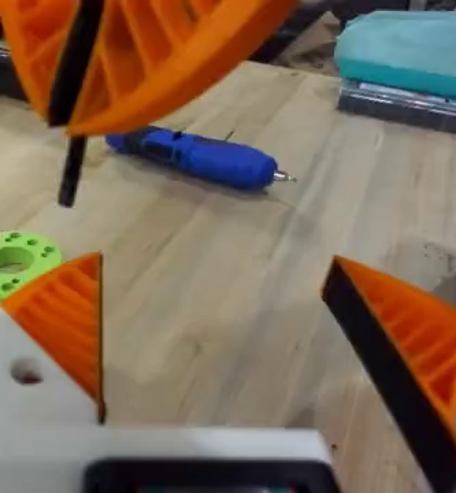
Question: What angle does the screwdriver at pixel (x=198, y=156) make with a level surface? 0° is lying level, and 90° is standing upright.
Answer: 2 deg.

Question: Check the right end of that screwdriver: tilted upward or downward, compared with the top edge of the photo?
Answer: Down.

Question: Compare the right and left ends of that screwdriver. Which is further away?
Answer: The left end.

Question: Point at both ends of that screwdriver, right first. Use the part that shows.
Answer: (x=295, y=180) and (x=106, y=133)

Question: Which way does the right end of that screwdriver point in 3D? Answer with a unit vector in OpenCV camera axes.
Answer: x=0.92, y=0.32, z=-0.21

